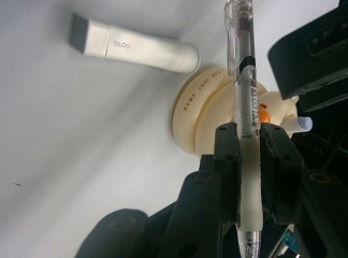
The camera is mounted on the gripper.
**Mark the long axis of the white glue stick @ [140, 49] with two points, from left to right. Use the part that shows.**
[69, 33] and [199, 62]

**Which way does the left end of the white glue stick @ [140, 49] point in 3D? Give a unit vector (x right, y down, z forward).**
[-0.72, 0.09, -0.69]

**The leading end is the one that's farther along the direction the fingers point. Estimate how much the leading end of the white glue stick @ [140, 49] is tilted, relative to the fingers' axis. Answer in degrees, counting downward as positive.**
11

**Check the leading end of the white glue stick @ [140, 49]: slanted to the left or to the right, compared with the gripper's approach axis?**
right

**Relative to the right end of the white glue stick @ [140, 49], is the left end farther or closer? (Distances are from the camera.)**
closer

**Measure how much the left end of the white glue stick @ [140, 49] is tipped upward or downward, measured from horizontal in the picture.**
12° up

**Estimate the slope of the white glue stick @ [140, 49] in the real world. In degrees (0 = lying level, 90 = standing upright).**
1°

